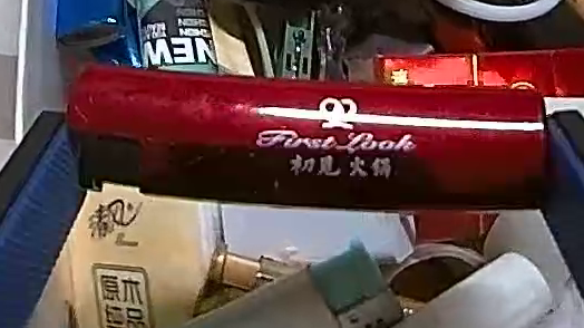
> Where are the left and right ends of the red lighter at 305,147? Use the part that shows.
63,117 and 548,159
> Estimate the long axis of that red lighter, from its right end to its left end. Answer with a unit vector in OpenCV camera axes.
x=-1.00, y=-0.09, z=0.02
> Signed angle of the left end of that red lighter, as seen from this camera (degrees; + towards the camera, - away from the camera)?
0
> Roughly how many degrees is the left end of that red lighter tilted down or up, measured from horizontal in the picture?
up by 5 degrees
